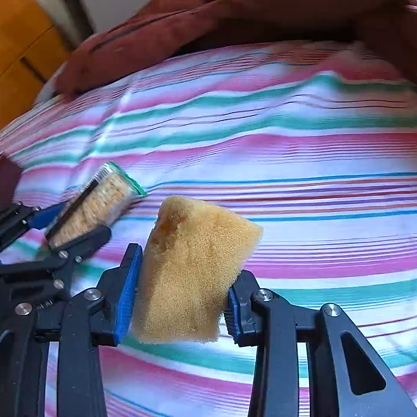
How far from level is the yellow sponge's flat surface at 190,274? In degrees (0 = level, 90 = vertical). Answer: 8°.
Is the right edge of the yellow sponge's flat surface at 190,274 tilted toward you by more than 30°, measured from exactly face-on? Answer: No.
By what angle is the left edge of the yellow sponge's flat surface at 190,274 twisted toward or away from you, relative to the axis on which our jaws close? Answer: Away by 21°.
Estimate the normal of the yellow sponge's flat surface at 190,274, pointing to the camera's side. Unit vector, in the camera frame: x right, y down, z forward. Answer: (-0.23, -0.30, -0.93)
